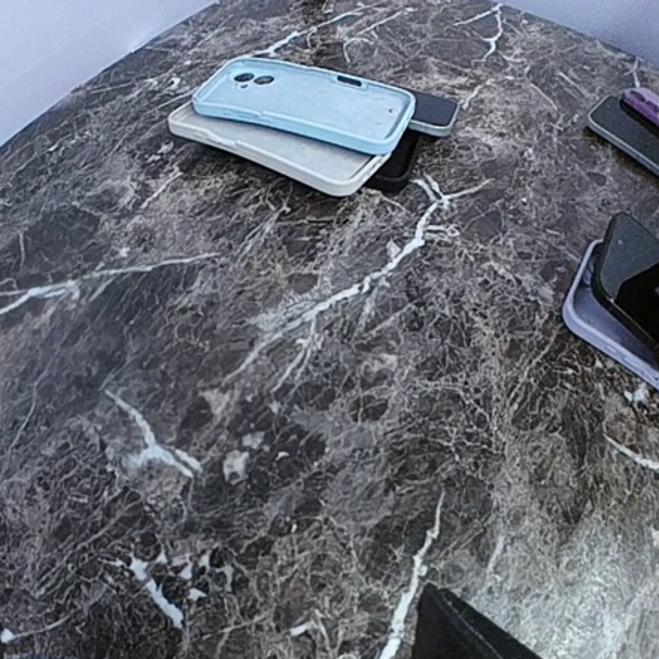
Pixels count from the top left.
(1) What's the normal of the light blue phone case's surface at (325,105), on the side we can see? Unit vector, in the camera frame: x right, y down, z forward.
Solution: x=0.01, y=-0.56, z=-0.83
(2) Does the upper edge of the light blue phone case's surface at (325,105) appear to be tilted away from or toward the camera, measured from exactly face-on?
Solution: away from the camera
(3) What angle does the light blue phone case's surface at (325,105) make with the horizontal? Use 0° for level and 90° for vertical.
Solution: 1°
